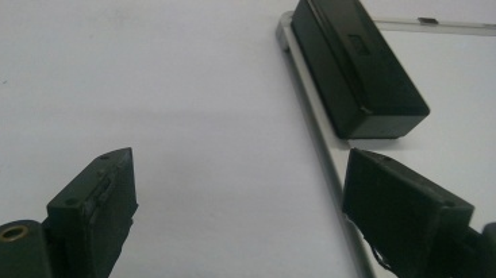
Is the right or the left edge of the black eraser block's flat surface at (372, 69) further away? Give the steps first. Normal (right, down, forward): x=0.21, y=-0.57, z=-0.80
Result: right
